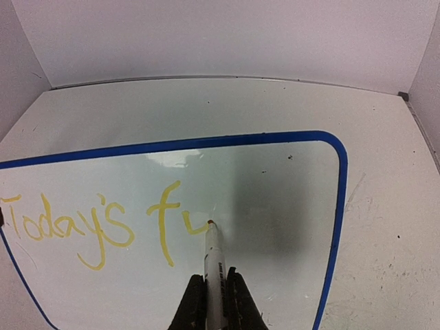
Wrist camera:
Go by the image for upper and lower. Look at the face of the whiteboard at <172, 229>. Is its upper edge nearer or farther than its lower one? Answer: Nearer.
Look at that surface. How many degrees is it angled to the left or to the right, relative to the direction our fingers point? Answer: To the left by 3 deg.
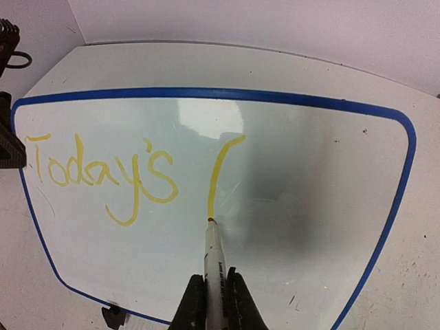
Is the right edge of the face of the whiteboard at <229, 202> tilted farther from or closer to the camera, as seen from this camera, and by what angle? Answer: Closer to the camera by 8 deg.
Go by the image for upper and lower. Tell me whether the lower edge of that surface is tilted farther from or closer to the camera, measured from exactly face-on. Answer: Farther from the camera.
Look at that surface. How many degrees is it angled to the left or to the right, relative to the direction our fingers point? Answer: To the left by 10 deg.
